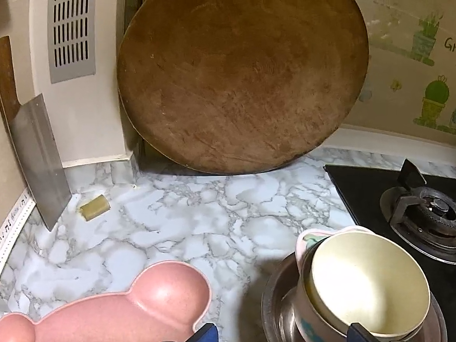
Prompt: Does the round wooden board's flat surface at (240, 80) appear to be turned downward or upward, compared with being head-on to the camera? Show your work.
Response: Normal (right, down, forward): x=0.17, y=0.55, z=-0.82
Result: Down.

